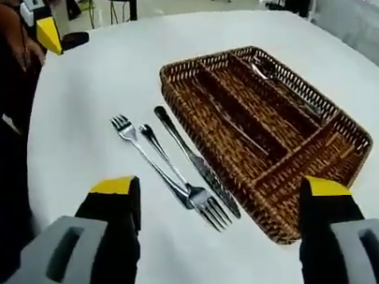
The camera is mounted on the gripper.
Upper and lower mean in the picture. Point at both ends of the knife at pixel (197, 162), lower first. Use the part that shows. (242, 215) and (156, 107)
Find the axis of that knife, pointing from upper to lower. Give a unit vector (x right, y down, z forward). (0.55, 0.70, -0.46)
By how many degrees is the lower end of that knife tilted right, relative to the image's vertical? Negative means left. 39
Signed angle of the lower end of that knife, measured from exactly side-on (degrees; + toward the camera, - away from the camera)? 24
